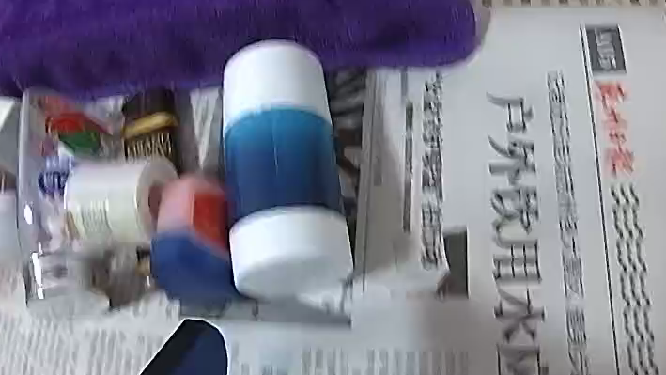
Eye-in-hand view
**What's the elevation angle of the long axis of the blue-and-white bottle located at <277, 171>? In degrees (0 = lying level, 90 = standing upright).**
2°

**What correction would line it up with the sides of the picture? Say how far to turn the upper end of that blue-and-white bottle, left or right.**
turn it 8° right

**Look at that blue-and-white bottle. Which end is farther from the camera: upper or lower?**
the upper end

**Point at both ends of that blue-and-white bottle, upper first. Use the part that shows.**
<263, 41> and <299, 300>

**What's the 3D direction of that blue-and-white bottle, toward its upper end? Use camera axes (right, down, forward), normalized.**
[-0.17, -0.89, 0.42]

